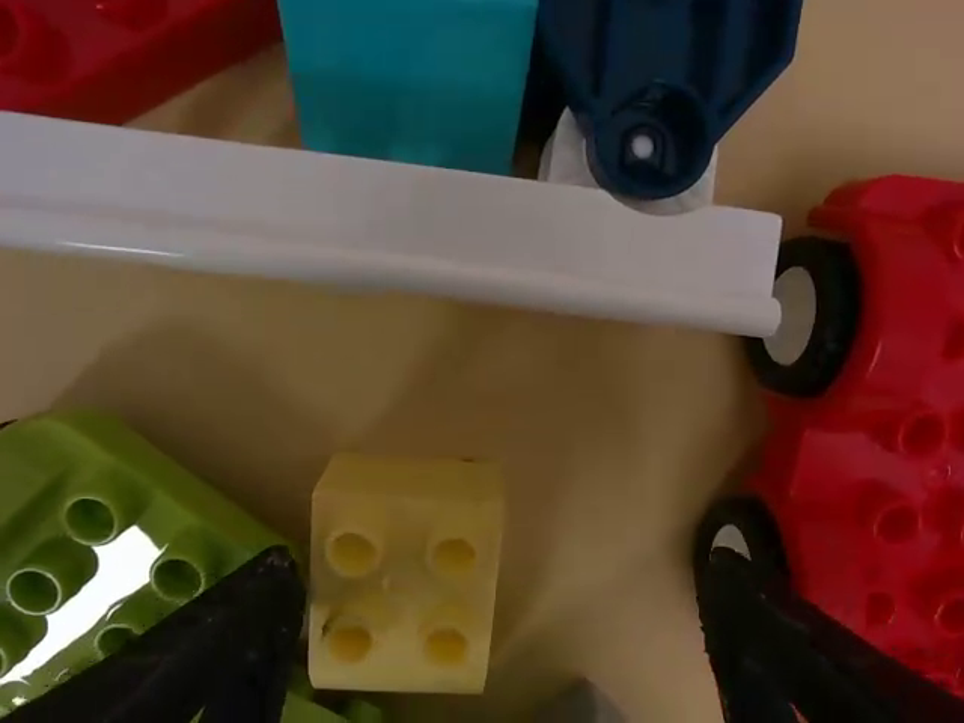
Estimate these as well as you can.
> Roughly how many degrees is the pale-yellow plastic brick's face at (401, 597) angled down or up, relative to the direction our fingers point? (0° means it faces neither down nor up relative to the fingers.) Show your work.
Normal (right, down, forward): x=0.04, y=0.16, z=-0.99
Fingers: x=0.02, y=-0.43, z=0.90
Result: up by 16 degrees
